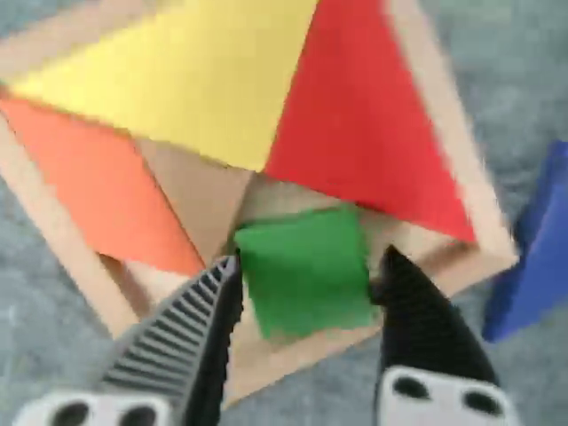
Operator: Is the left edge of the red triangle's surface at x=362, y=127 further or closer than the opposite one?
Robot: Closer
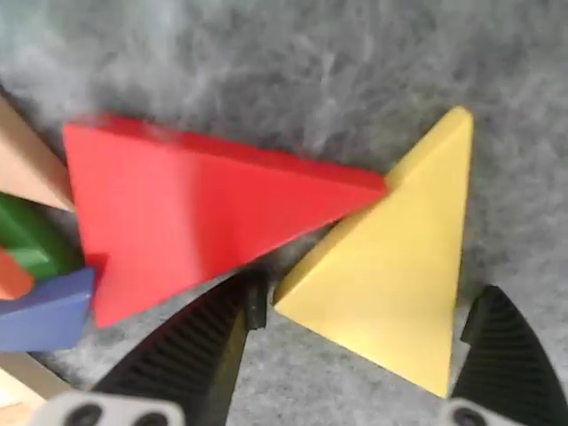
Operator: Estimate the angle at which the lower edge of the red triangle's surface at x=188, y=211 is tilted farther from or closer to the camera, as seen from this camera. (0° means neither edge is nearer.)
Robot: 35 deg farther
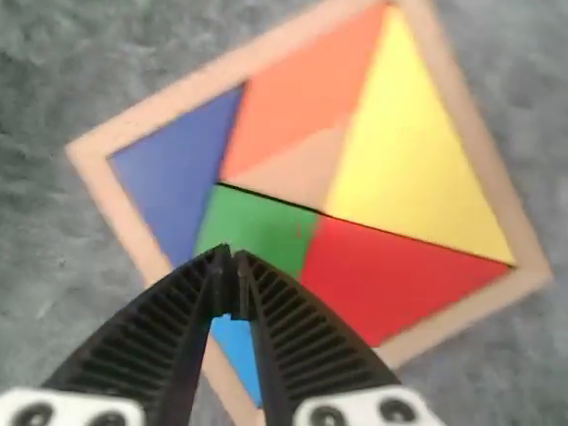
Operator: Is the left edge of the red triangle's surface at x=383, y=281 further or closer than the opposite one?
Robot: Closer
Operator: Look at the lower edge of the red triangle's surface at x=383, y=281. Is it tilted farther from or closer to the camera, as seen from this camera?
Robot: Farther
